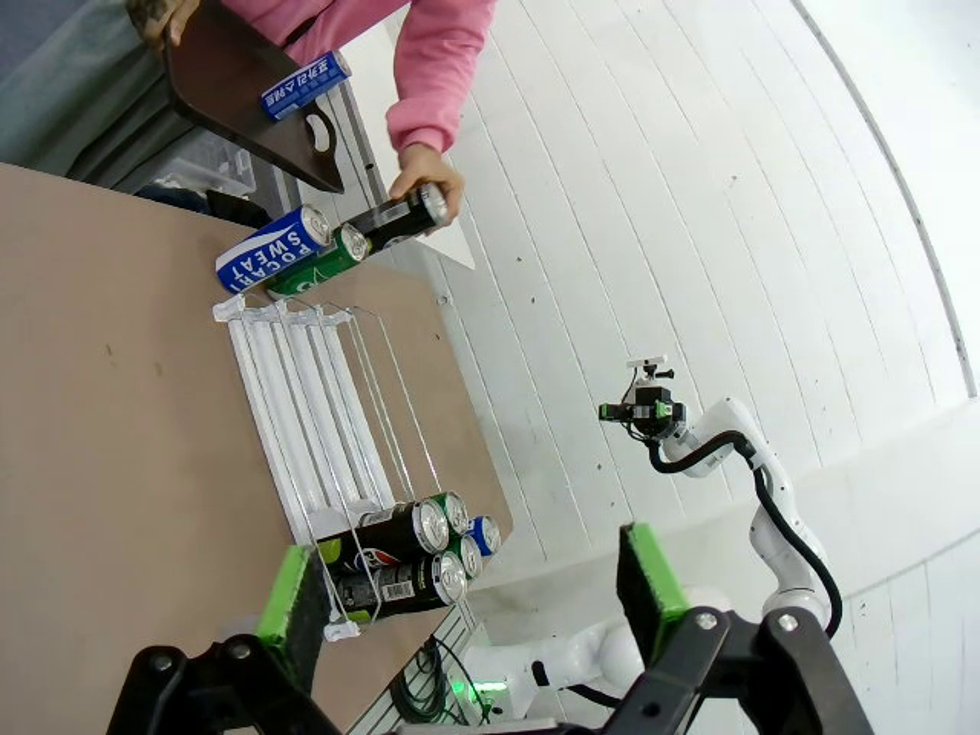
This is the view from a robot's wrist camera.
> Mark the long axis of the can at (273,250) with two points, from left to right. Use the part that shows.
(220,280) and (327,221)
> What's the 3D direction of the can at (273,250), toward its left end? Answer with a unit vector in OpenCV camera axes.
[-0.91, 0.34, 0.22]
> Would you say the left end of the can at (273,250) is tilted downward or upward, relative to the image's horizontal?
Down
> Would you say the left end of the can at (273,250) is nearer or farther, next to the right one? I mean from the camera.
Farther
